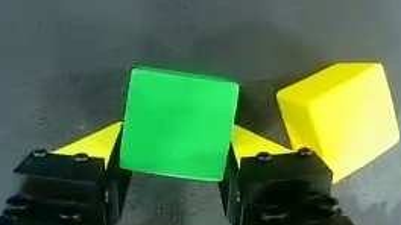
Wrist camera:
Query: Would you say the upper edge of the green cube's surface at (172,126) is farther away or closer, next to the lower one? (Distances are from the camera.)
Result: Closer
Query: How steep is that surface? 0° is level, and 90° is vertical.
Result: 4 degrees
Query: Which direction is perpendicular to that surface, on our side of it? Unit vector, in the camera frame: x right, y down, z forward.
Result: (0.09, 0.23, -0.97)
